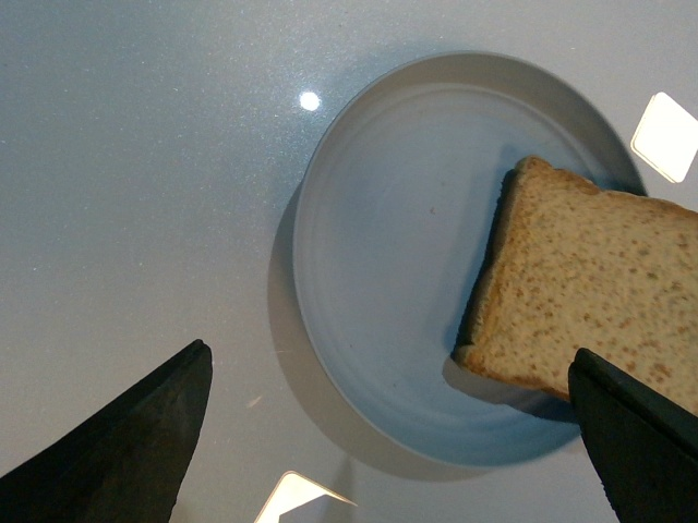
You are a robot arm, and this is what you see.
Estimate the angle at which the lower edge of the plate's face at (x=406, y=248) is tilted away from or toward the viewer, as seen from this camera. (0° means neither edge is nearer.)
Toward by 5 deg

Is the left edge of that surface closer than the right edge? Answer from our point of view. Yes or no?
Yes

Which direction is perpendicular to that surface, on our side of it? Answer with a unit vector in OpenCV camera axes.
[0.24, -0.05, -0.97]

